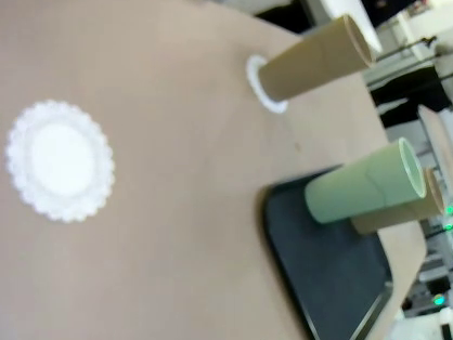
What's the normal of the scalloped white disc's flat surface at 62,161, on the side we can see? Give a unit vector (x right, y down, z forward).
x=0.72, y=-0.37, z=-0.59
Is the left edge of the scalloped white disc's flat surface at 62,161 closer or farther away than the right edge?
closer
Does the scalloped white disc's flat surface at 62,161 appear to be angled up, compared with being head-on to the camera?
yep
